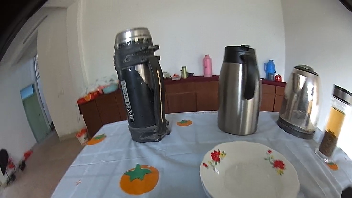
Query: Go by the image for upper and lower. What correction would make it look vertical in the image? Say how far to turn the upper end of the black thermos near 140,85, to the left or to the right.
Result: turn it 11 degrees right
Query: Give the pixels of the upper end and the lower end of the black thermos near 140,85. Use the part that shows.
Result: 131,28 and 153,142
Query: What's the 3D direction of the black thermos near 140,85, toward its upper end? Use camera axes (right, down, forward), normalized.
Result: x=-0.14, y=-0.97, z=-0.22
